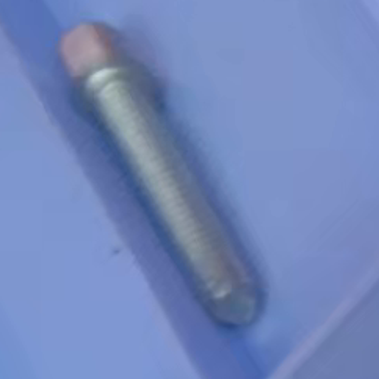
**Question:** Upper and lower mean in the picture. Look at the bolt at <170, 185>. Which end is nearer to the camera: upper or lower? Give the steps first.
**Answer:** Ends: lower <249, 323>; upper <78, 26>
Axis, upper to lower (right, down, forward): x=0.32, y=0.64, z=-0.70
Result: Lower.

